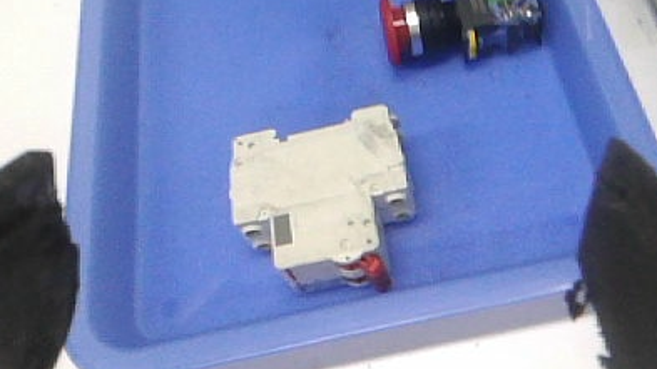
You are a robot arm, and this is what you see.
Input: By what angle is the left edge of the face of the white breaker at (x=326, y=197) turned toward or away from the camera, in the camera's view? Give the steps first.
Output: Normal (right, down, forward): [-0.20, -0.41, -0.89]
Result: away by 13°
